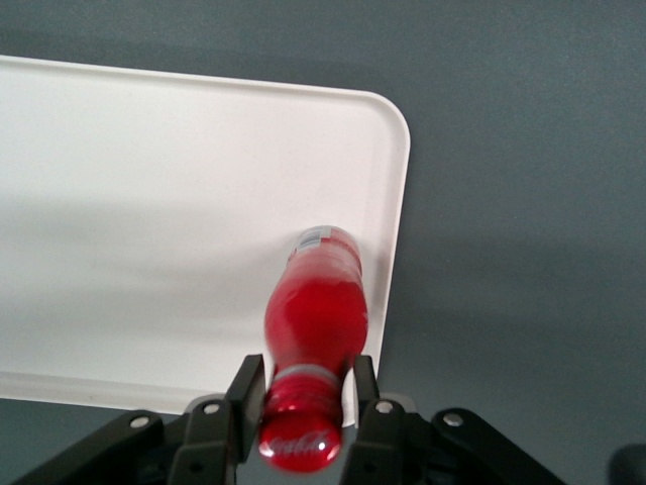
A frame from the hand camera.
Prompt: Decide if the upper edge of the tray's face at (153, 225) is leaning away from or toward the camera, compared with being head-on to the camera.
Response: Toward the camera.

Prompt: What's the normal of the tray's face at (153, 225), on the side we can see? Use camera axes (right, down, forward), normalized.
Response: x=-0.02, y=0.25, z=-0.97

